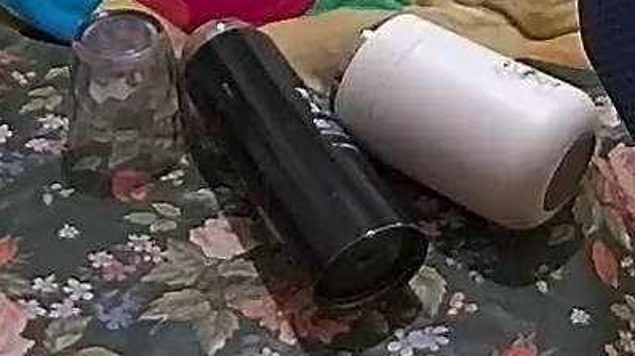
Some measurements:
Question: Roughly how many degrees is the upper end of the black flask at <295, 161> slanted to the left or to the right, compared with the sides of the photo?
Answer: Left by 34 deg

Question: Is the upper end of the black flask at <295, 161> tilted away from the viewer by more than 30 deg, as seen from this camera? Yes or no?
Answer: Yes

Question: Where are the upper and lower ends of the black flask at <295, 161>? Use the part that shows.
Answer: <206, 24> and <385, 294>

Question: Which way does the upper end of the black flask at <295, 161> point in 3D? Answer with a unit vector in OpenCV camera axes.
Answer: [-0.43, -0.65, 0.63]

